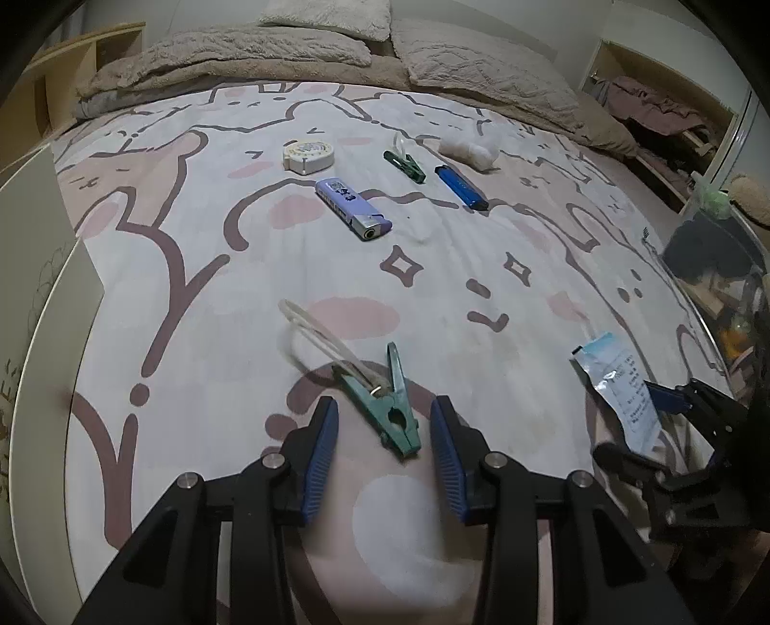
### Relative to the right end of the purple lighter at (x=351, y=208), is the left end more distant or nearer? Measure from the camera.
more distant

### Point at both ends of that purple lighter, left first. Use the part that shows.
(x=318, y=179) and (x=383, y=237)

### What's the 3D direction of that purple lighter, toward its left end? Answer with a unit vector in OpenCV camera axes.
(-0.60, -0.70, 0.39)

